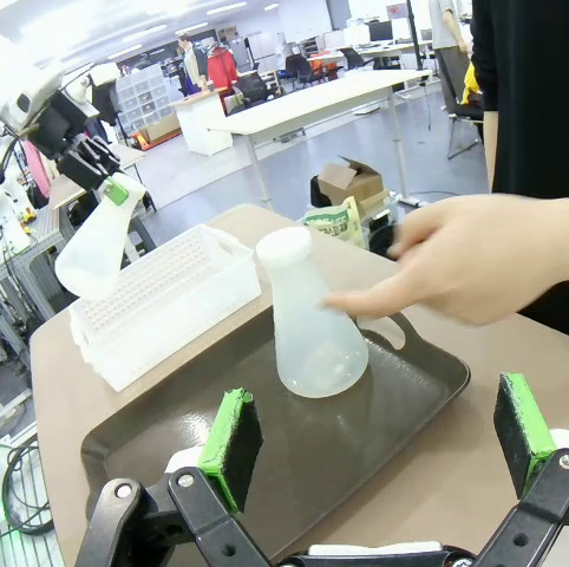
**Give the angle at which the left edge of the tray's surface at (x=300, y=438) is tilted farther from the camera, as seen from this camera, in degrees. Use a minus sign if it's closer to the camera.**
21

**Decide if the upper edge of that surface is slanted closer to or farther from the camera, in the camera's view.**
Farther from the camera.

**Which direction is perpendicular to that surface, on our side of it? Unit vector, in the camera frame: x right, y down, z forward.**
(-0.30, -0.80, -0.53)

